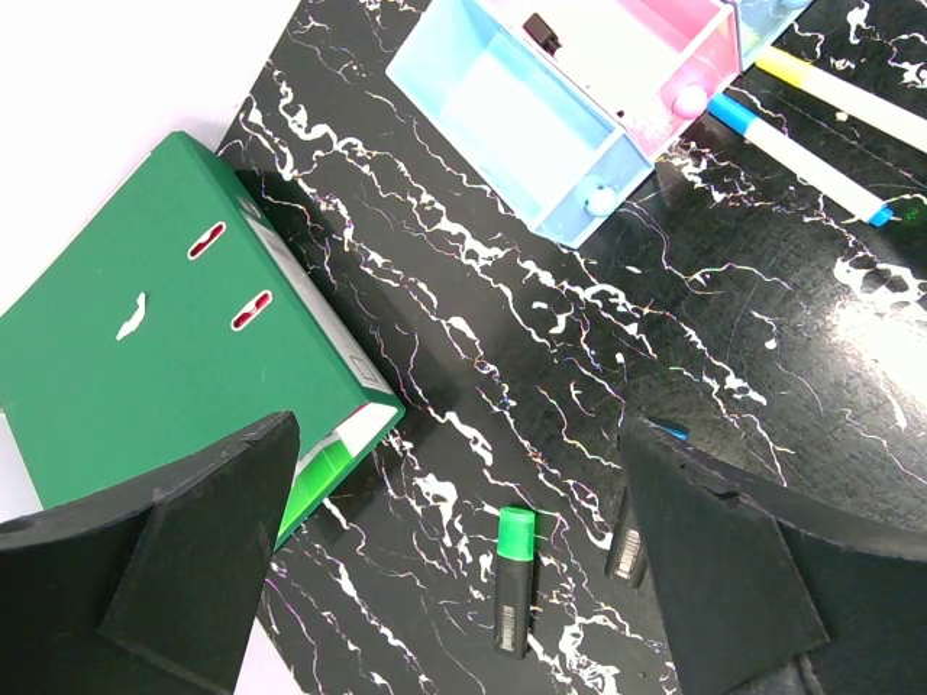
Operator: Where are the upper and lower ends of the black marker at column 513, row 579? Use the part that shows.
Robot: column 516, row 508 and column 510, row 657
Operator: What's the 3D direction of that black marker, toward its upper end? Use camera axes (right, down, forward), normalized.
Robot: x=0.03, y=-1.00, z=-0.04
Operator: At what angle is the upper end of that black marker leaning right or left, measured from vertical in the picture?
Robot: Right by 2°
